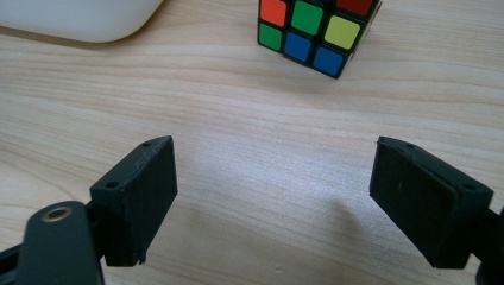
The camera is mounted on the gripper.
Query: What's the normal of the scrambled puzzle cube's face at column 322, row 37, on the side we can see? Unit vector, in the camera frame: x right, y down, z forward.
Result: (-0.50, 0.74, -0.45)
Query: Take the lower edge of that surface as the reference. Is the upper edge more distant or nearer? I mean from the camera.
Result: nearer
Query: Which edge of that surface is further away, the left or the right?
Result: left
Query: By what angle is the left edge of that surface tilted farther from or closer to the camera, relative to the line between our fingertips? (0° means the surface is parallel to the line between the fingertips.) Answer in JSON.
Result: {"direction": "farther", "degrees": 30}
